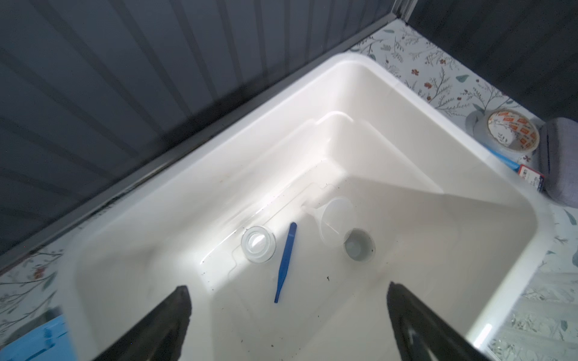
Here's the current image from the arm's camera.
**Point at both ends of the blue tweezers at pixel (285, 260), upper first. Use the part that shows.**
(294, 222) and (275, 303)

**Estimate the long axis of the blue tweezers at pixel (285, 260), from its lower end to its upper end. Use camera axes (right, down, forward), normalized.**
x=0.25, y=-0.91, z=0.34

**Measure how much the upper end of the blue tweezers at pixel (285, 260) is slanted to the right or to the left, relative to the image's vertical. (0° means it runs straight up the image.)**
13° to the right

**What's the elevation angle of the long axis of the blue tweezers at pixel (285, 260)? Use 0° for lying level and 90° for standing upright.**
1°

